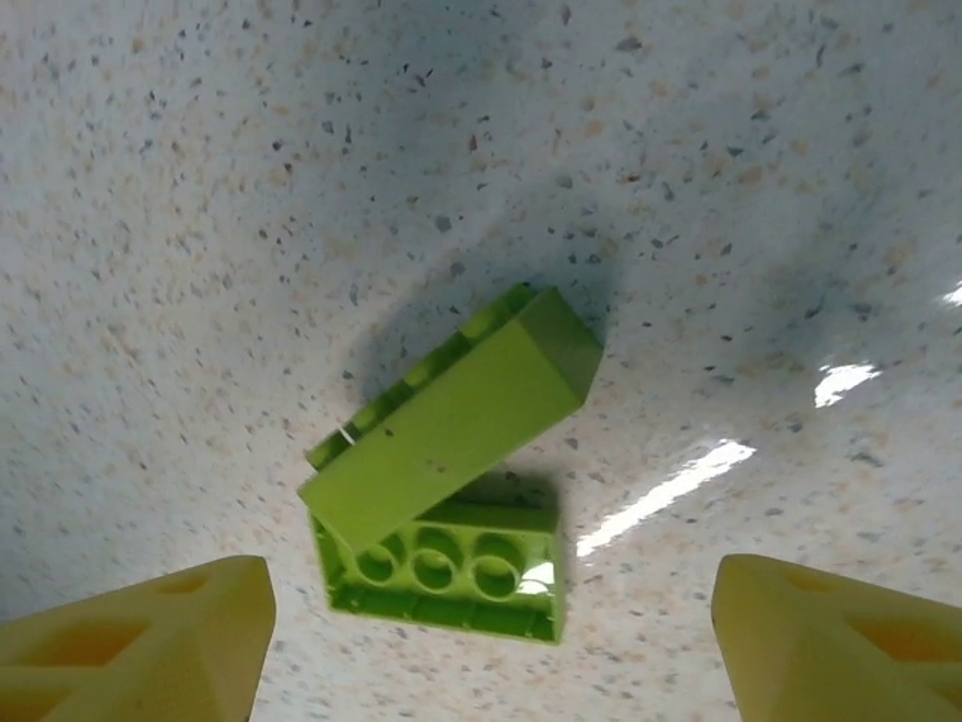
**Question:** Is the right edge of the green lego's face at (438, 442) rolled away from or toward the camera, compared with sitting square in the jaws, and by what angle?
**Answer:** 16 degrees toward the camera

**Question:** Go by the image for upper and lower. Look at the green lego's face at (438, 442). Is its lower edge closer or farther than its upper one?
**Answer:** farther

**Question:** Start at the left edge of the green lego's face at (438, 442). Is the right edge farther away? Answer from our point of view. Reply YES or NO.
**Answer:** NO

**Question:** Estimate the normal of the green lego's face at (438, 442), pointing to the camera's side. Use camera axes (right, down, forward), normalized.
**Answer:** (-0.29, 0.31, -0.90)

